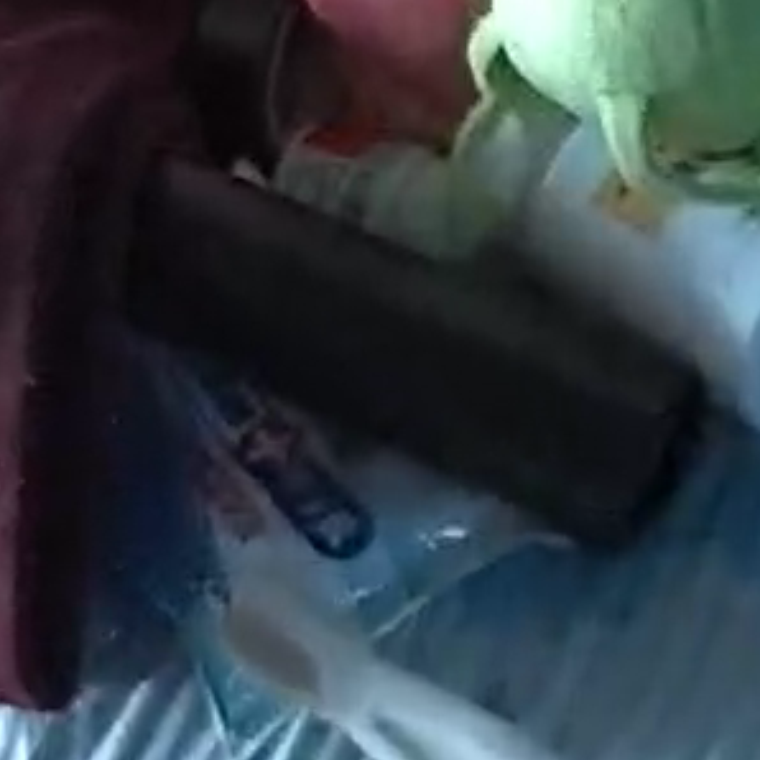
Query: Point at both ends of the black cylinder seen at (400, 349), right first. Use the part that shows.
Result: (675, 479) and (126, 219)
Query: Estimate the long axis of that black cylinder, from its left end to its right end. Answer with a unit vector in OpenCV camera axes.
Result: (0.84, 0.41, -0.35)
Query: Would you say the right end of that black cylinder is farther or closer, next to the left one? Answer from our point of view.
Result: closer
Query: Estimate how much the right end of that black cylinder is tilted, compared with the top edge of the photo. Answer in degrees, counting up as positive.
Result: -25
